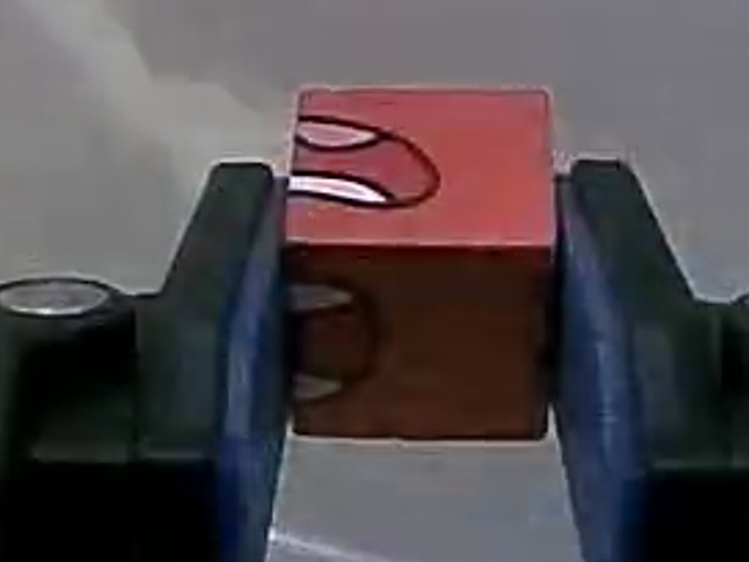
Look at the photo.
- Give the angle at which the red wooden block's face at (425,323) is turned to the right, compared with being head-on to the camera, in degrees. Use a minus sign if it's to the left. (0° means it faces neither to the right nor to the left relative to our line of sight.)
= -2
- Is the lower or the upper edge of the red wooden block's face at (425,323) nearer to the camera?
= The upper edge
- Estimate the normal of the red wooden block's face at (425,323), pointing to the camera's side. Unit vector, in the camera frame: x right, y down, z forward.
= (-0.05, 0.45, -0.89)
